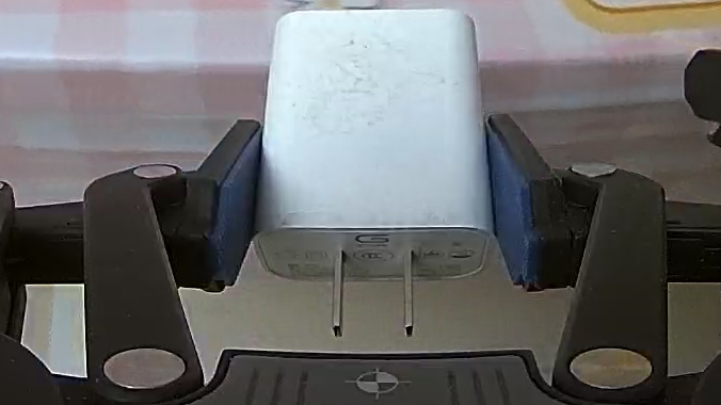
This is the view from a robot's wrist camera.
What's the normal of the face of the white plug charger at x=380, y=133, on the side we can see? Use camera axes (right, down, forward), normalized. (-0.07, -0.40, -0.92)
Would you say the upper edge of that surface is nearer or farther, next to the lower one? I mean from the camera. Farther.
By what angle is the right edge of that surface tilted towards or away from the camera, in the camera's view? Towards the camera by 3°.
